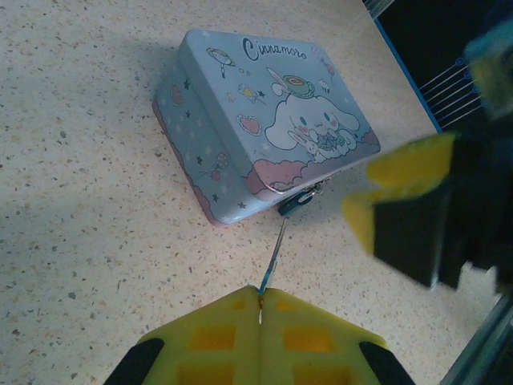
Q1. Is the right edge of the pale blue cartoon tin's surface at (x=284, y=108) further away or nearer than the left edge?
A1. further away

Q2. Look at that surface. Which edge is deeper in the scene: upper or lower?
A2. upper

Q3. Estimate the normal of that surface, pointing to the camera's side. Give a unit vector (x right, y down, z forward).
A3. x=0.56, y=-0.40, z=-0.73

